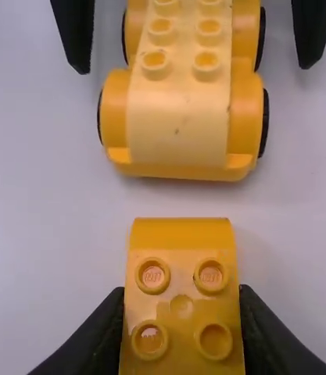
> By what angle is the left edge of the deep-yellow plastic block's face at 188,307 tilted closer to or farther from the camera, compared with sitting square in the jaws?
1 degree farther
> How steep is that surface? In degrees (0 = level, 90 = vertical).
5 degrees
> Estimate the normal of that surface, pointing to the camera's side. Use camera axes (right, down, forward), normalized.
(-0.08, -0.38, -0.92)
